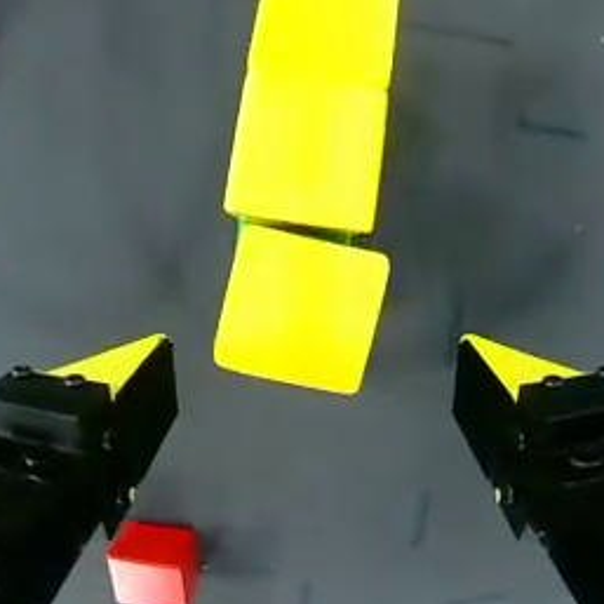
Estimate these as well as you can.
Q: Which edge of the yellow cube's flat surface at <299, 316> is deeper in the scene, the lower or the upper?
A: Lower.
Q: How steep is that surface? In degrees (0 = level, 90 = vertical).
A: 1°.
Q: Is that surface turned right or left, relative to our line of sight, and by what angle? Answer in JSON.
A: {"direction": "none", "degrees": 0}
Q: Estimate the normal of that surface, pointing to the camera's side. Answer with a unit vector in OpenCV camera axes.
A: x=0.00, y=0.13, z=-0.99
